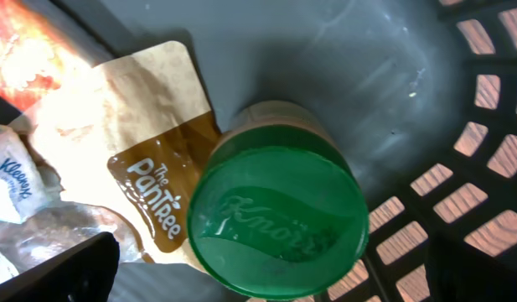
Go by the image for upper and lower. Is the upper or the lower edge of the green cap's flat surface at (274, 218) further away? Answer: Lower
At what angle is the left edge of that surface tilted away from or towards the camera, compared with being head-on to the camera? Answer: Away by 1°
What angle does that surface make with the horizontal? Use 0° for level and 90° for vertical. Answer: 4°
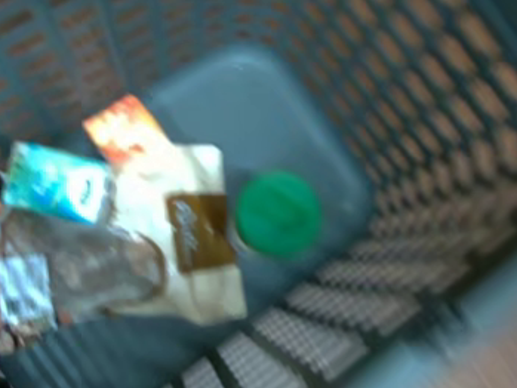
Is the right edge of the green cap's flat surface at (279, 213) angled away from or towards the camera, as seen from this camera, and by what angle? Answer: Away by 11°
